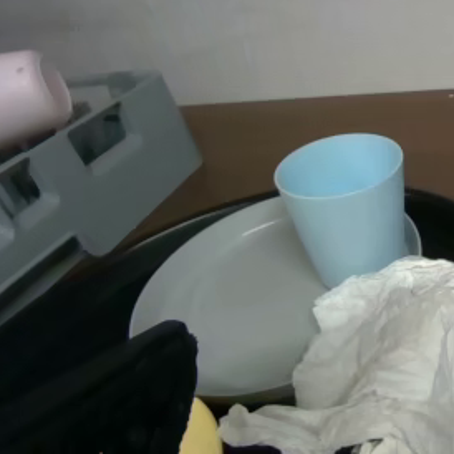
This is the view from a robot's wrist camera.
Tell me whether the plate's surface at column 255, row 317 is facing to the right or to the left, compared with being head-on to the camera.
left
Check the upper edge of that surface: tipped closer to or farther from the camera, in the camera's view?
farther
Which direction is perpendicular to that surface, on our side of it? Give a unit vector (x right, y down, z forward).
(-0.33, -0.80, -0.51)
